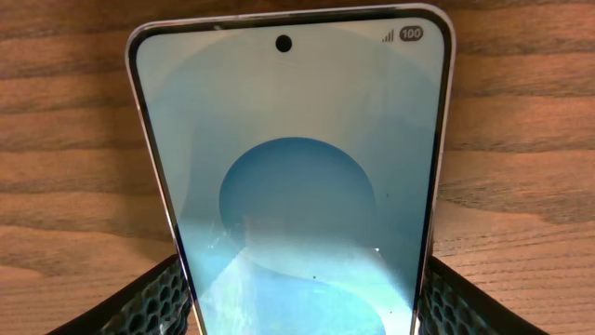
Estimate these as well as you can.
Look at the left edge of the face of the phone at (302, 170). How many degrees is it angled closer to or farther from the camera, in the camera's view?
Farther from the camera by 2°
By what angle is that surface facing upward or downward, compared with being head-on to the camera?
Downward by 23°
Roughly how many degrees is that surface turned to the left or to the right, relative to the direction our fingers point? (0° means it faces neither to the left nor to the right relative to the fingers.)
To the left by 2°
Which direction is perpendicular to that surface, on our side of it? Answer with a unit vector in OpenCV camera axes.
x=-0.04, y=0.38, z=-0.93
